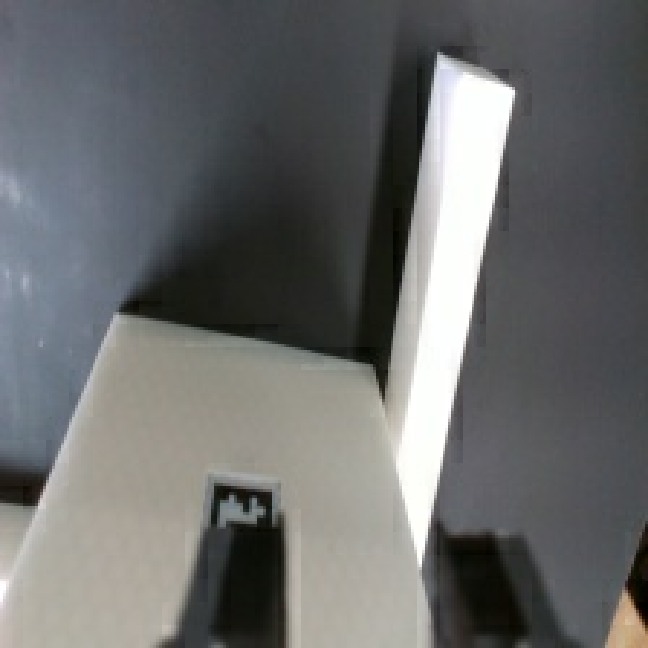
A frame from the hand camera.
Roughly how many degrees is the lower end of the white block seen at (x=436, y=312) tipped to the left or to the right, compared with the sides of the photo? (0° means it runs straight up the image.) To the left by 8°.
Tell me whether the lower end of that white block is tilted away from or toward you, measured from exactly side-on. Away from me.
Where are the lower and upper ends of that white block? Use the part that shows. (x=403, y=549) and (x=472, y=65)
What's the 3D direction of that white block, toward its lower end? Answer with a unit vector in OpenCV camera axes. (-0.14, 0.91, 0.39)
